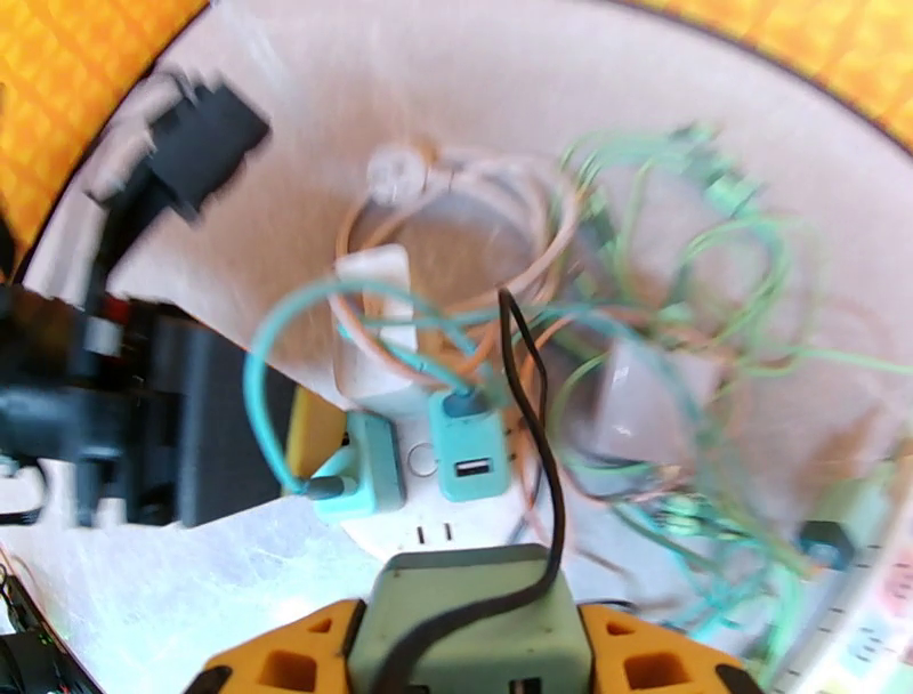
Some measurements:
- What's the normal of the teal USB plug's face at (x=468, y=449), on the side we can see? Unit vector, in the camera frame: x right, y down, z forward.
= [-0.08, -0.09, -0.99]
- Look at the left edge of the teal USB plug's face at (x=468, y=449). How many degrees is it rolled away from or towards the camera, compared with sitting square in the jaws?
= 2 degrees away from the camera
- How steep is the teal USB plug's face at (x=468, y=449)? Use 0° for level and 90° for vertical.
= 11 degrees
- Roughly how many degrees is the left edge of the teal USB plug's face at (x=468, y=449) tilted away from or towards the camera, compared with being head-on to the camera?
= 3 degrees away from the camera
